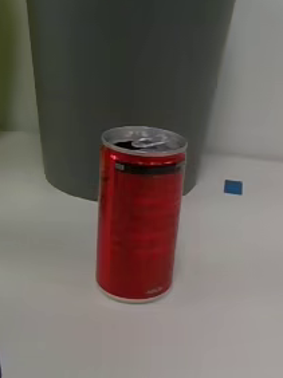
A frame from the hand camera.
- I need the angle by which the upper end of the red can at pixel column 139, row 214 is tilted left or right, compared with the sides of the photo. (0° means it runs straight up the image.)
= 5° right
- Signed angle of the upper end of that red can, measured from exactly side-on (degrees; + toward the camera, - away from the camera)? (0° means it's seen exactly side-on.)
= 24
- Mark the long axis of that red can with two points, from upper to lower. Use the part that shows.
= column 147, row 127 and column 131, row 301
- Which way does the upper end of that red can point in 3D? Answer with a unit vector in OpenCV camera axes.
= x=0.09, y=-0.93, z=-0.36
